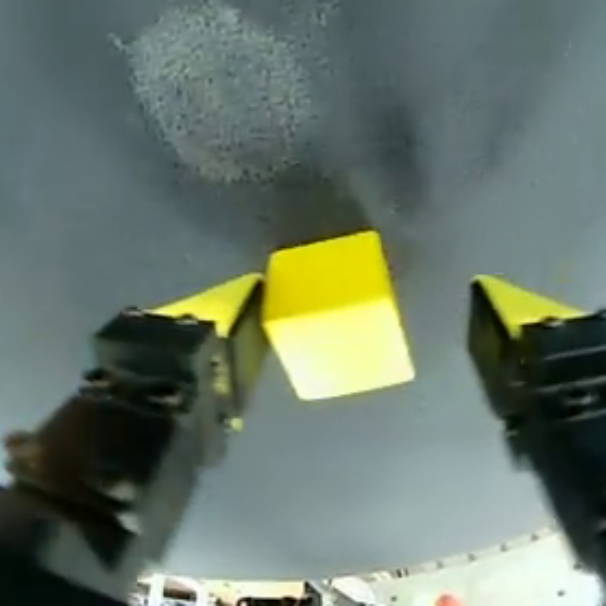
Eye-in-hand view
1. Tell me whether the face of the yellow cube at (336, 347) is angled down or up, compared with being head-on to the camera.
Down
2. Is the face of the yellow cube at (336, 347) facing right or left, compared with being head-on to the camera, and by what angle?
0°
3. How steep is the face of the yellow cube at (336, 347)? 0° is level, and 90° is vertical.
2°
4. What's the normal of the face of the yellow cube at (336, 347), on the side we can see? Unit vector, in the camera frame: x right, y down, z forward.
[-0.06, 0.60, -0.79]
